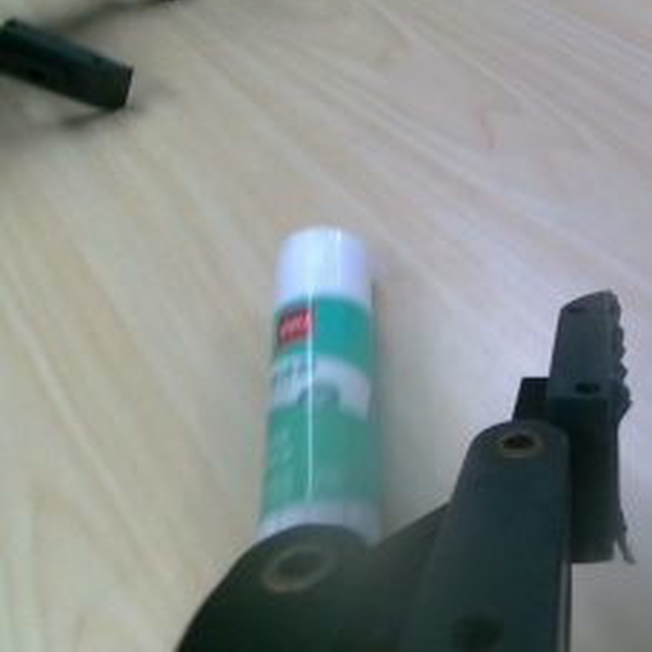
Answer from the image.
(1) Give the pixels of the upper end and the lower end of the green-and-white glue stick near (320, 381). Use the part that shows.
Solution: (325, 226) and (316, 545)
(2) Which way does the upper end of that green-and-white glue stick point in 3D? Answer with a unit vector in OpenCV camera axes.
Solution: x=0.02, y=-0.80, z=0.60
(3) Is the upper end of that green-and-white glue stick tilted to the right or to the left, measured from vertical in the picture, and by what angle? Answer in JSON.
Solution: {"direction": "right", "degrees": 2}
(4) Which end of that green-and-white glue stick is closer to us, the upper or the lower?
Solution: lower
